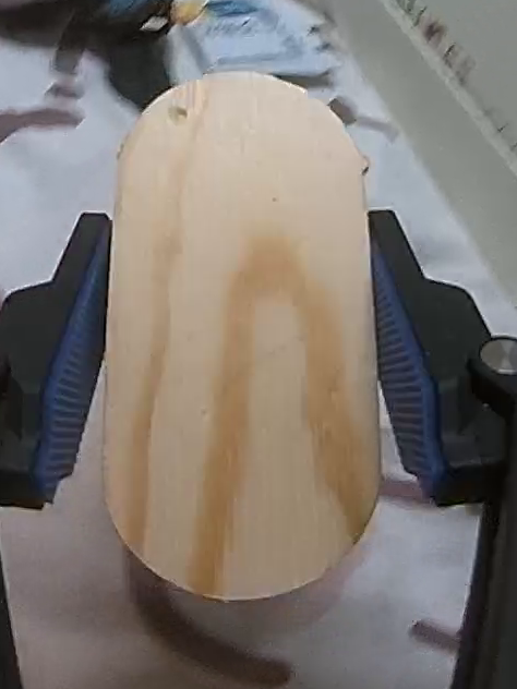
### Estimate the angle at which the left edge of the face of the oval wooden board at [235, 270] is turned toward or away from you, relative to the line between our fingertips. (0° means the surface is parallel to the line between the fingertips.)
2° toward

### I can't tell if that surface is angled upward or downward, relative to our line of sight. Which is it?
up

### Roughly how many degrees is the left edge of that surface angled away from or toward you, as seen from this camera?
3° toward

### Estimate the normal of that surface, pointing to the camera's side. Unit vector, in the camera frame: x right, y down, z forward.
[0.08, -0.21, -0.97]

